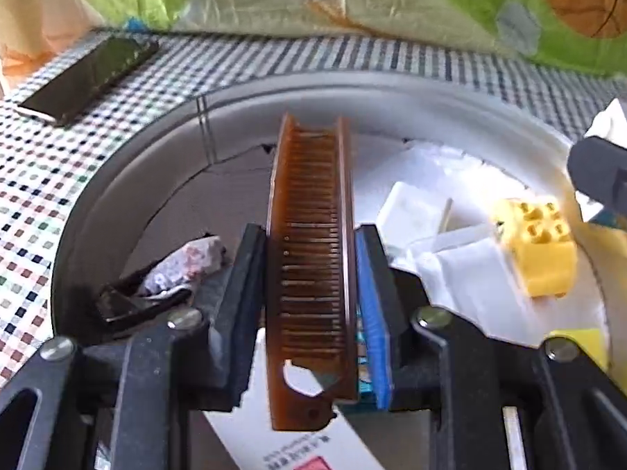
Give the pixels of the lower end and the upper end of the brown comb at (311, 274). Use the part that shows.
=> (310, 432) and (311, 115)
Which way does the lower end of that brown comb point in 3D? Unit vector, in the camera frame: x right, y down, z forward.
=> x=0.00, y=0.91, z=-0.42
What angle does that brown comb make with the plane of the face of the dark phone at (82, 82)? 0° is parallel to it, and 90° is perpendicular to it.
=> 14°
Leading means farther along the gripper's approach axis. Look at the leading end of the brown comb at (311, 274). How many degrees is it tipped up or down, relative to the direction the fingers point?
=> 36° up
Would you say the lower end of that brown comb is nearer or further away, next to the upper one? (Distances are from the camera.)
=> Nearer
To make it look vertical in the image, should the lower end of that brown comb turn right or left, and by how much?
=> 0°
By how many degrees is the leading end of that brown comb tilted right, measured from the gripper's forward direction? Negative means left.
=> 1
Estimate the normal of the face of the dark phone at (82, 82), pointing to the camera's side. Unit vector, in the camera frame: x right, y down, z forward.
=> x=0.03, y=-0.63, z=-0.78
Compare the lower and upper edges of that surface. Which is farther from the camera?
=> The upper edge
